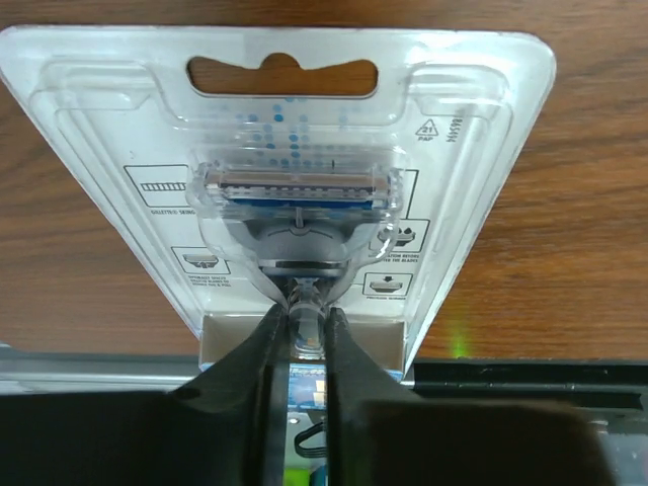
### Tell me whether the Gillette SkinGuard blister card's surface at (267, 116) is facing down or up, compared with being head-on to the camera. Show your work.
Normal (right, down, forward): x=-0.05, y=0.80, z=-0.60
Result: Down.

